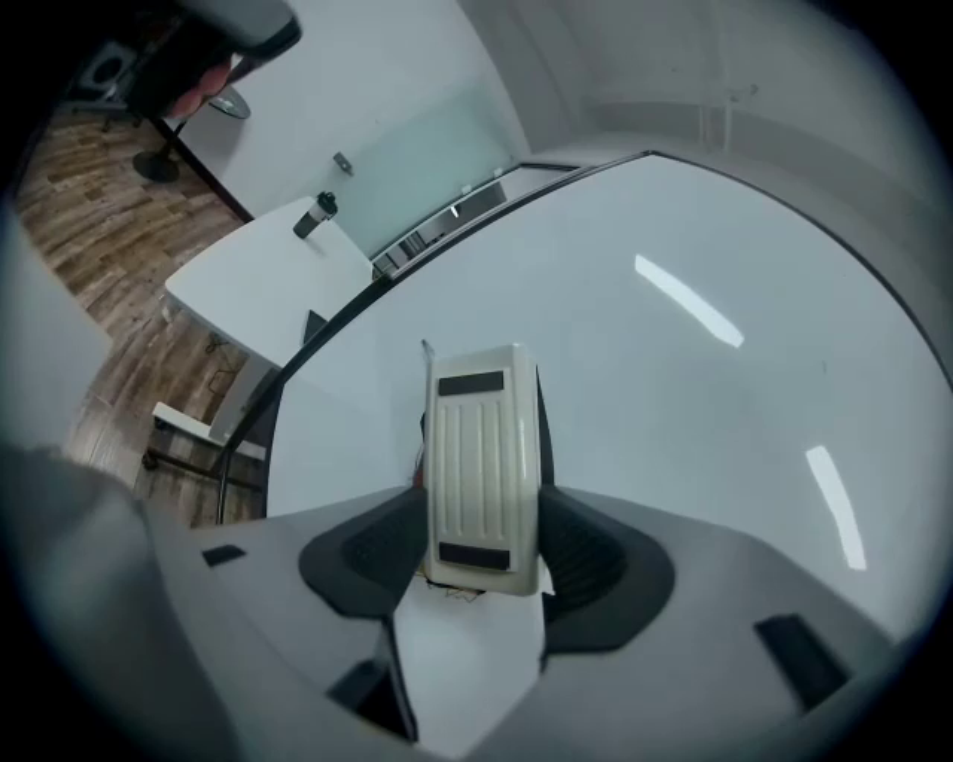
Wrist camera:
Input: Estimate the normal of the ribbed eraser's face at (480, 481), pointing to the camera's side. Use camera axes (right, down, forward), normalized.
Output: [-0.28, -0.28, -0.92]
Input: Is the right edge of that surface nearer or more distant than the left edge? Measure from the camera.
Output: nearer
